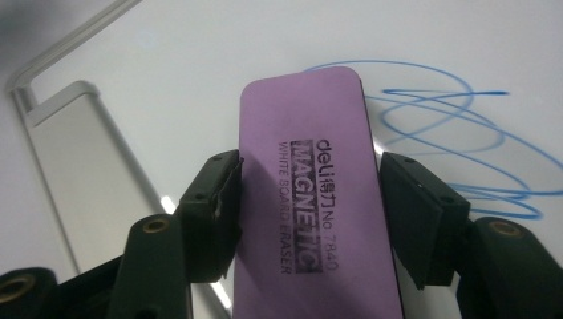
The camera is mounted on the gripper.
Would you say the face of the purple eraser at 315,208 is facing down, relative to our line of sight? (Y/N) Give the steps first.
Normal (right, down, forward): [-0.20, -0.35, -0.91]
Result: N

